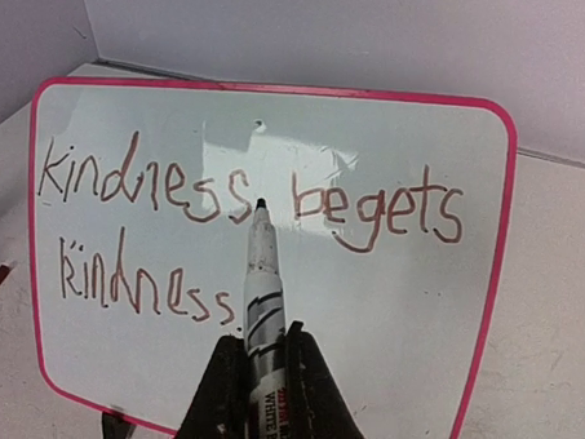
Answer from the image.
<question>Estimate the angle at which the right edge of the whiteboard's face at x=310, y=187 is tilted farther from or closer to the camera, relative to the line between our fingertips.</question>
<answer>closer by 13°</answer>
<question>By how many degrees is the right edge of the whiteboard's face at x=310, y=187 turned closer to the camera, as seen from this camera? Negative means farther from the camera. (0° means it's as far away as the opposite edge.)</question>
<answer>7</answer>
